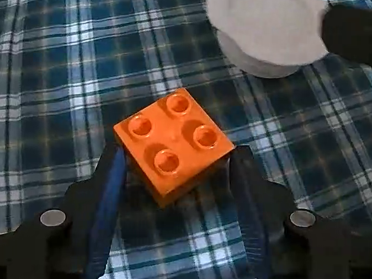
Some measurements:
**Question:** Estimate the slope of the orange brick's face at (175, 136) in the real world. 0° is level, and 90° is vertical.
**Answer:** 3 deg.

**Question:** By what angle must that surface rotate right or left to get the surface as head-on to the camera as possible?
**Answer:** Turn it left by 1 deg.

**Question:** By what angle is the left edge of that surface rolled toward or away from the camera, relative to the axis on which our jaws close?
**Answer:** Toward the camera by 1 deg.

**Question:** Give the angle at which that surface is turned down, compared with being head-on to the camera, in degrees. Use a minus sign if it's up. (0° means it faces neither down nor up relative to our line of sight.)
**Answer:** -22

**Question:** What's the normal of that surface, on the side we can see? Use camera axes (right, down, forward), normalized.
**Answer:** [0.05, -0.37, -0.93]

